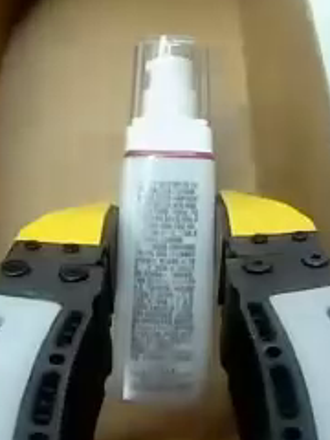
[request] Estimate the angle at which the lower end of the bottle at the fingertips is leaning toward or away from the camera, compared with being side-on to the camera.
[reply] 4 deg toward
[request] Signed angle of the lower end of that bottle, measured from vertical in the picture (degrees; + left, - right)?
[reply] 1
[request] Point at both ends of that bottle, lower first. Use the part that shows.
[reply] <162, 402> and <170, 35>
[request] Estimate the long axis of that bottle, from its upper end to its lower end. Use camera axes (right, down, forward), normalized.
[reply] (-0.02, 1.00, -0.06)
